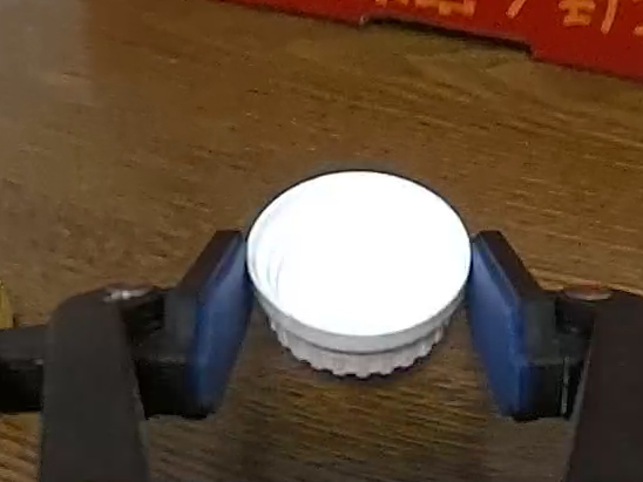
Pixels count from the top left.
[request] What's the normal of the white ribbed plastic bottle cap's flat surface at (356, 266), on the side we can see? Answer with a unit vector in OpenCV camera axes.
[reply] [-0.02, -0.66, -0.76]
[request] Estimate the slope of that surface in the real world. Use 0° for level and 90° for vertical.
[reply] 7 degrees
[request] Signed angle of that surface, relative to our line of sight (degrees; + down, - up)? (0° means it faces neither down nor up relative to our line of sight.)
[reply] -39
